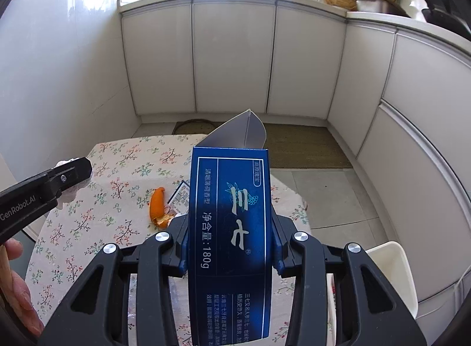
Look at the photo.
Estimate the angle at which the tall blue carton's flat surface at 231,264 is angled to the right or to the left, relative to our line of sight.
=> To the right by 6°
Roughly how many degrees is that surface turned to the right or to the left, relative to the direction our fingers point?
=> To the right by 7°
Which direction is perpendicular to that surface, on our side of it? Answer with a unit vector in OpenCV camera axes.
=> x=0.13, y=-0.27, z=-0.95
